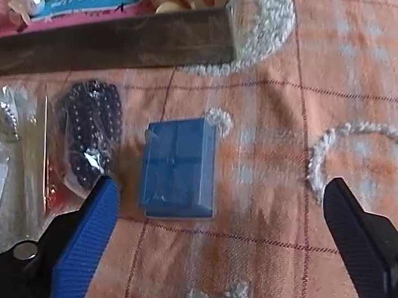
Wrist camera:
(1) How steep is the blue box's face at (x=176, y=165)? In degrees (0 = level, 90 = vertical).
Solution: 4°.
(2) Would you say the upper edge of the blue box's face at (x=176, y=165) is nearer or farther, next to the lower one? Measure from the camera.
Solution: Farther.
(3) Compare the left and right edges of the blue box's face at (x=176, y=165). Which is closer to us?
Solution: The right edge.
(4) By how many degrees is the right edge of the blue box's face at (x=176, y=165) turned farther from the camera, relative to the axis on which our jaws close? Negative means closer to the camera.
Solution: -12
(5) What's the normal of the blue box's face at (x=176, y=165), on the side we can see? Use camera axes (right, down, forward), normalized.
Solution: (-0.27, -0.42, -0.87)
